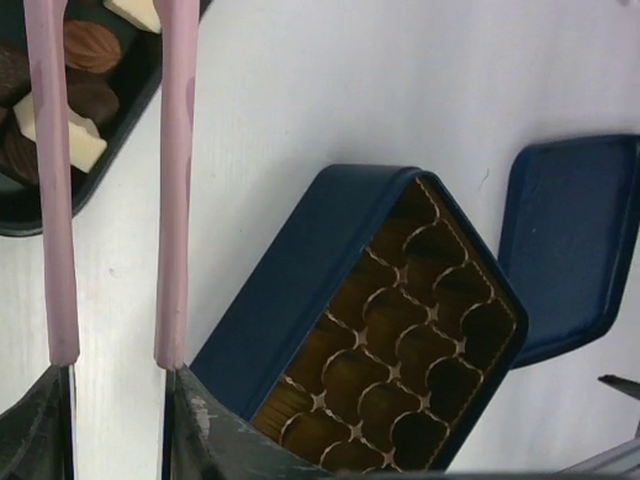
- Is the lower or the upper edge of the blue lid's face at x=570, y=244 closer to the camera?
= Upper.
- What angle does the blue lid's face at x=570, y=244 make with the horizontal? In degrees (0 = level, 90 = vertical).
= 1°.
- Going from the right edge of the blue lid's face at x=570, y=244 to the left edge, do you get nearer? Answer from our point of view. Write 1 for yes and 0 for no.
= 1
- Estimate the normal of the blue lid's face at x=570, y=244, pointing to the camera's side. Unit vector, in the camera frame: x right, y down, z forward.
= x=0.72, y=0.15, z=-0.68
